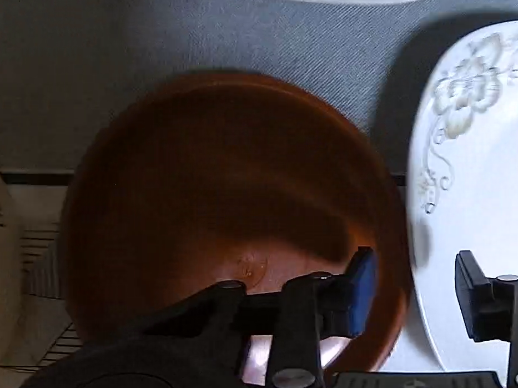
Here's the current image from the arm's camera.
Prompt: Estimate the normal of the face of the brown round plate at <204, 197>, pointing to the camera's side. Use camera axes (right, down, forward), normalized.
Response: x=0.12, y=0.06, z=-0.99

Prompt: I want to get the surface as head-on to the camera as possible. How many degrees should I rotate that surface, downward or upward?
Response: turn it 4 degrees upward

